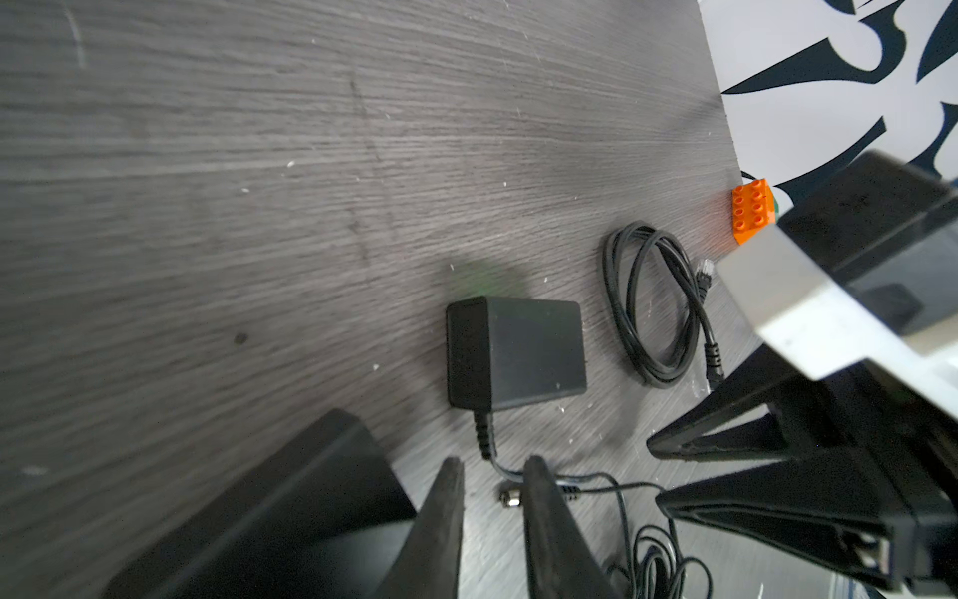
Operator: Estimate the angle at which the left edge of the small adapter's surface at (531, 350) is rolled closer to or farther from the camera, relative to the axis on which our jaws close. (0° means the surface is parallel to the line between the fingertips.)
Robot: 37° closer to the camera
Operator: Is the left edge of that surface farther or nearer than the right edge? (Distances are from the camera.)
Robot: Nearer
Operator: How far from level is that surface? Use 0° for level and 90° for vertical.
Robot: 1°
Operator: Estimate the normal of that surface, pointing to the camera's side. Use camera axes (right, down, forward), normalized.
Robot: x=0.58, y=-0.14, z=-0.80
